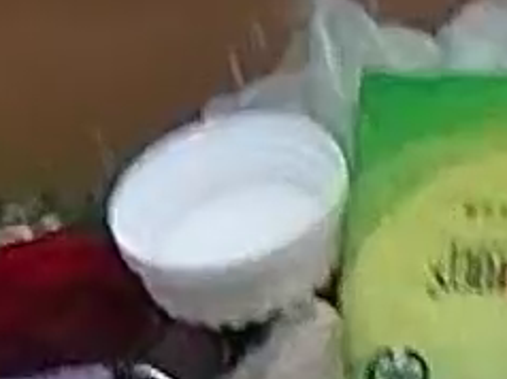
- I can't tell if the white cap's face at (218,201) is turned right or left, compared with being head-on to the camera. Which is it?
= Left.
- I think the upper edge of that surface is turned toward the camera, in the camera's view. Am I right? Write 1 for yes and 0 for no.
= 0
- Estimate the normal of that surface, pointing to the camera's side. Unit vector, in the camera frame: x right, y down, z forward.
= (-0.21, -0.73, -0.65)
